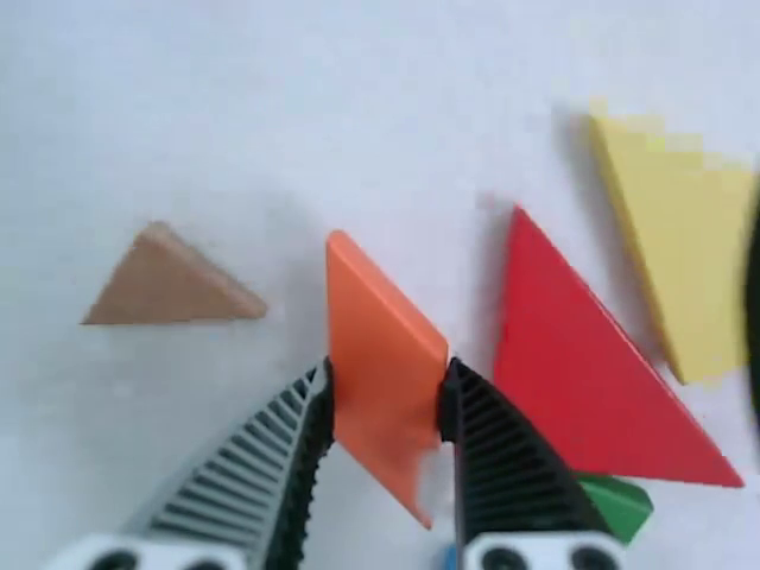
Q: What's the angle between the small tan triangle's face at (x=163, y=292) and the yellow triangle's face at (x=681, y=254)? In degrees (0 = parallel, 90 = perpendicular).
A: 6°.
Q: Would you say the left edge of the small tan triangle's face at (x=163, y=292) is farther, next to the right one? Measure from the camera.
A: Yes.
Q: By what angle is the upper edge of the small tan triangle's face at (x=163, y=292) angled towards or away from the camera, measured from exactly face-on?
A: 31° towards.
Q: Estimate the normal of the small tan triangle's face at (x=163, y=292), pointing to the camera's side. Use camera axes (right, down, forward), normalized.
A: x=-0.08, y=0.46, z=-0.89
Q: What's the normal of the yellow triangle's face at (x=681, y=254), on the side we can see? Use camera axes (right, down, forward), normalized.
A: x=-0.02, y=0.37, z=-0.93
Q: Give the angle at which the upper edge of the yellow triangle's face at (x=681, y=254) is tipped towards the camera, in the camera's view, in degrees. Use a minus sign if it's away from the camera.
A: 21
